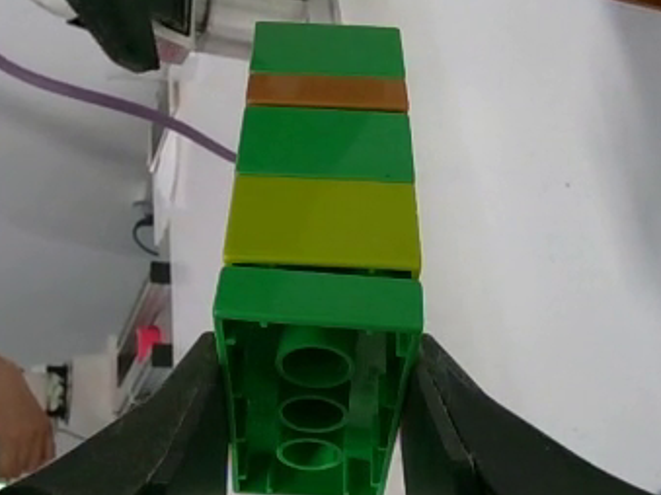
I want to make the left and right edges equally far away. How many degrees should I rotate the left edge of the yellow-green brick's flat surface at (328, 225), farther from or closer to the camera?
turn it 3° farther from the camera
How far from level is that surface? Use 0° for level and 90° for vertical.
72°
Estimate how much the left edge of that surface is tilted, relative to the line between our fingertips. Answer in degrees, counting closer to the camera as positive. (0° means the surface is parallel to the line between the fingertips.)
2
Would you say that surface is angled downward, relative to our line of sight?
no
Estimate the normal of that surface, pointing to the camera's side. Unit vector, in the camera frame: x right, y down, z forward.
x=0.04, y=-0.65, z=-0.76
